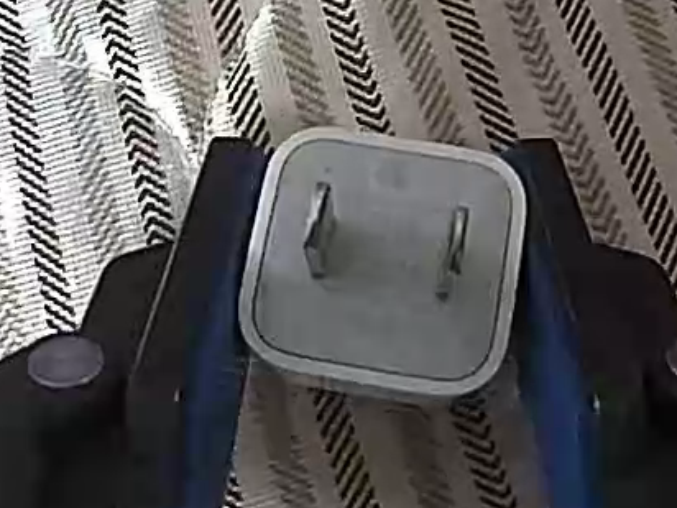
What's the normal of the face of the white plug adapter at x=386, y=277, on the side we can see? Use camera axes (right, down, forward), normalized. (-0.03, -0.11, -0.99)
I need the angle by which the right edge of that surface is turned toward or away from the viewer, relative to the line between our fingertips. 0 degrees
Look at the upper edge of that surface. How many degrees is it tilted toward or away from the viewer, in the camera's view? Away by 5 degrees
